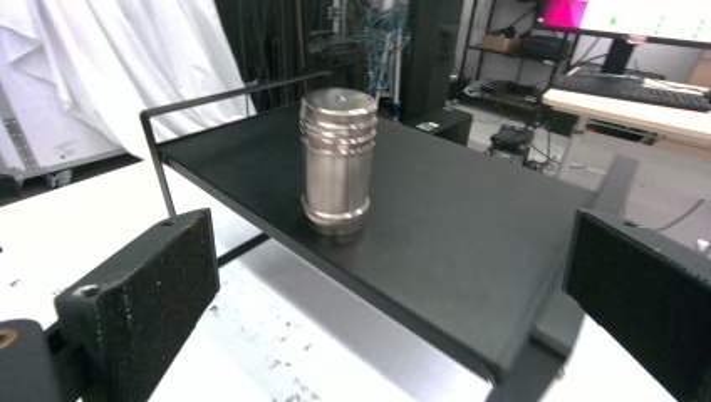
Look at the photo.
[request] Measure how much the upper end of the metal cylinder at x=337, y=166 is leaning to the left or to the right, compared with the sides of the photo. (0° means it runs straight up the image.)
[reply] 2 deg right
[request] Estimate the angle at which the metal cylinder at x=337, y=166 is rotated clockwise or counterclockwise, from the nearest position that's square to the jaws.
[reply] 3 deg CW
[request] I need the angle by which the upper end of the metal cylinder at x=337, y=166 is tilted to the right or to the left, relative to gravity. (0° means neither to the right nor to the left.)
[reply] 0 deg
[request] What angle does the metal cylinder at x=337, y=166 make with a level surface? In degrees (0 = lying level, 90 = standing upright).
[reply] 89 deg
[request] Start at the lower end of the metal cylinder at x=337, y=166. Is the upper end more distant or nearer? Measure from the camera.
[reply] nearer
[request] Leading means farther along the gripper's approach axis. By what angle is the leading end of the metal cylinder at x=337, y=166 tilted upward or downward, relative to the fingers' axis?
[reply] 75 deg down
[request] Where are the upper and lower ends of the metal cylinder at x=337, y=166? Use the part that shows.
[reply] x=340, y=87 and x=334, y=241
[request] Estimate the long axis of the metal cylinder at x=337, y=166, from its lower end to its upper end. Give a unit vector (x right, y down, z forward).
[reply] x=0.06, y=-0.84, z=-0.53
